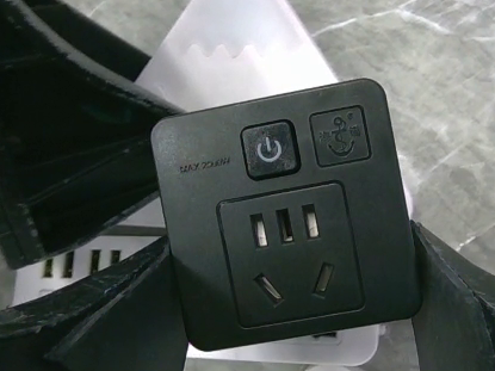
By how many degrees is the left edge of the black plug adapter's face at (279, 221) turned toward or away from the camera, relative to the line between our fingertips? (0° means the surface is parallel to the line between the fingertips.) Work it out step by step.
Normal (right, down, forward): [-0.14, -0.01, -0.99]
Line between the fingertips: [0.99, 0.00, -0.16]
Result: 1 degree toward
